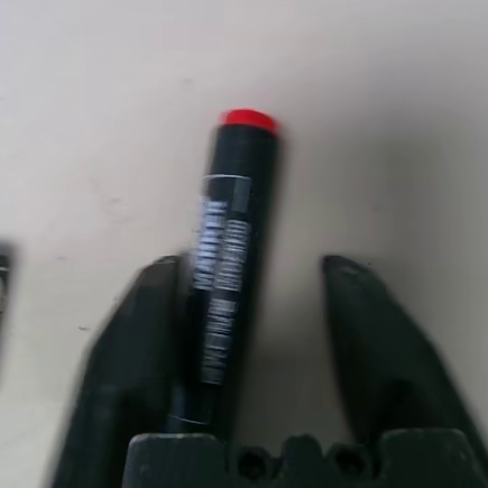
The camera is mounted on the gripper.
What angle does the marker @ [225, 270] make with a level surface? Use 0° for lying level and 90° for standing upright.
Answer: 5 degrees
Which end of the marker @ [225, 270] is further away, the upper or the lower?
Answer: upper
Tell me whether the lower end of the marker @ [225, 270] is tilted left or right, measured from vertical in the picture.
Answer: left
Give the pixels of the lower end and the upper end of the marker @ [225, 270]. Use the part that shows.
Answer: [196, 435] and [252, 110]
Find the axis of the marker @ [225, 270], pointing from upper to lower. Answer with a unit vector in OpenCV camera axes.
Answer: x=-0.16, y=0.96, z=-0.22
